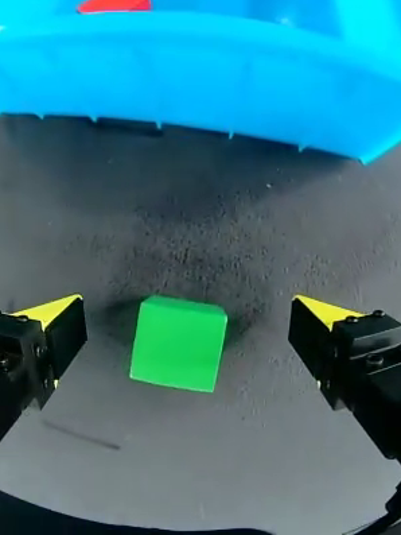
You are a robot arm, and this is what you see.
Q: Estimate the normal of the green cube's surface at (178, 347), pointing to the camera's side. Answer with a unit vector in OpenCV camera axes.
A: x=0.03, y=0.01, z=-1.00
